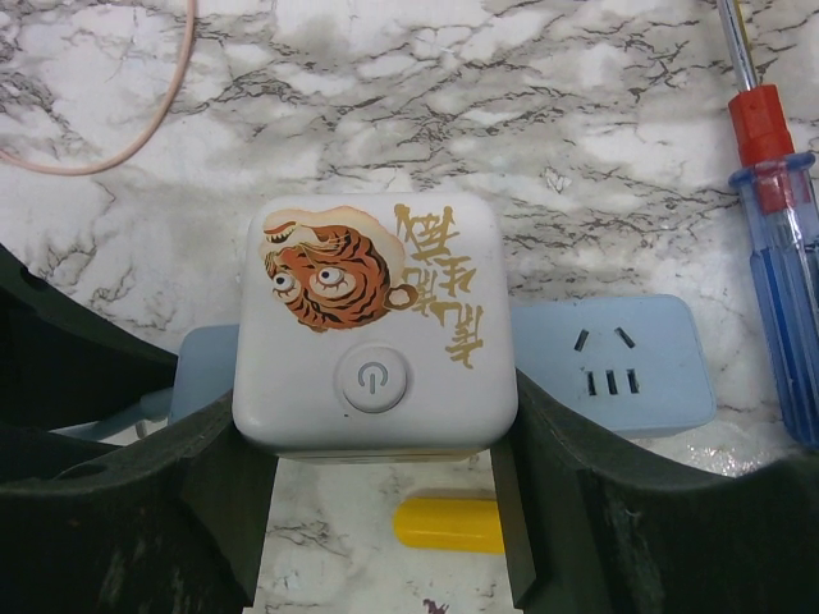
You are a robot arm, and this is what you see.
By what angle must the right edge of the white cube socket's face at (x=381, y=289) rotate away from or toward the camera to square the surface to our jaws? turn it toward the camera by 1°
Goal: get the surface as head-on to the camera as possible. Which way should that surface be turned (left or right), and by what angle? turn it right by 4°
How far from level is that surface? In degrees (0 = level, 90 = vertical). 27°
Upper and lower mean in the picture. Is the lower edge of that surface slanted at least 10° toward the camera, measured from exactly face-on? yes
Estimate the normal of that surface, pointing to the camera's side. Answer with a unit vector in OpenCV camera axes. (-0.01, -0.38, -0.92)
